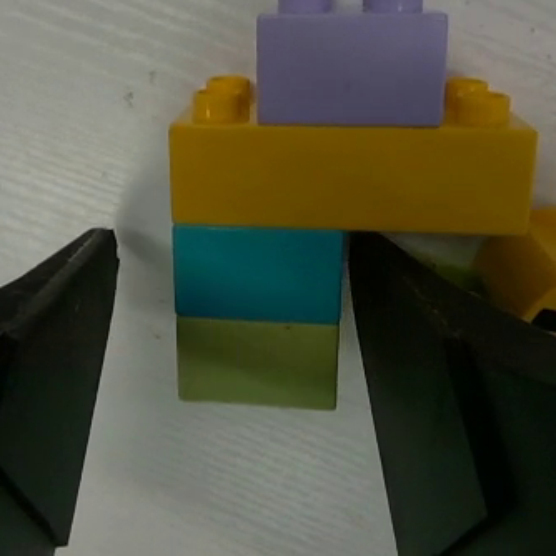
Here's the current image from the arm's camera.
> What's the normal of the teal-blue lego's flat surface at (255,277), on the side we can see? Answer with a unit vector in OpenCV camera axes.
[-0.09, 0.42, -0.90]
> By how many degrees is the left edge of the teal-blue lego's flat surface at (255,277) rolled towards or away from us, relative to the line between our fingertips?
8 deg away from us
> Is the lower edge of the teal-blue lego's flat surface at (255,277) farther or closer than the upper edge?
farther
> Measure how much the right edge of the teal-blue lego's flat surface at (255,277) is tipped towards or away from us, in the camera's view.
8 deg towards us
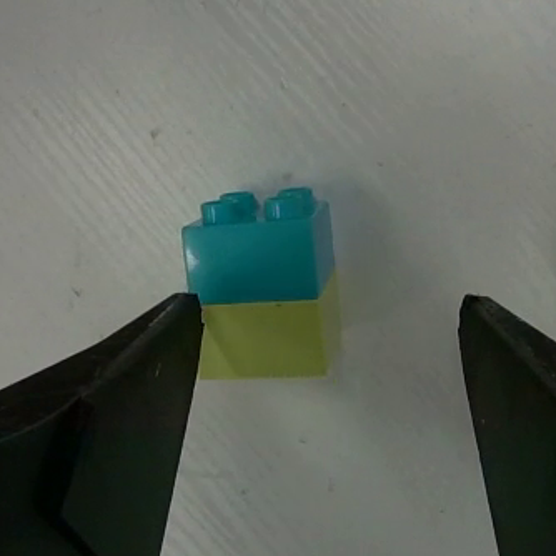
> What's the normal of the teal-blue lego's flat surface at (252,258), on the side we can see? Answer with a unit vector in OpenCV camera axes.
[-0.22, 0.21, -0.95]
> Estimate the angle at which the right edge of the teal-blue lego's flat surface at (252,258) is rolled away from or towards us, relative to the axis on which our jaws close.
7 deg towards us
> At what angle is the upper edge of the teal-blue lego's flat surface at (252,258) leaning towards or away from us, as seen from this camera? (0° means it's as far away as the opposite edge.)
11 deg towards us
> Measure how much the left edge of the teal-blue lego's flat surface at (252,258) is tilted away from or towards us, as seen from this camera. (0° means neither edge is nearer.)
15 deg away from us
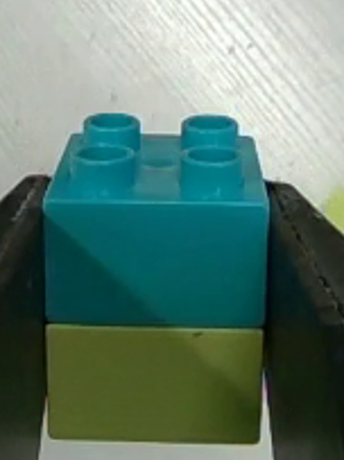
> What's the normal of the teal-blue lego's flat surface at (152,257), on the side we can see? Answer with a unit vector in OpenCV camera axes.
[-0.03, 0.41, -0.91]
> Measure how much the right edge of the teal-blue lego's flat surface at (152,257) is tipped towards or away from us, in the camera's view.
3 deg towards us
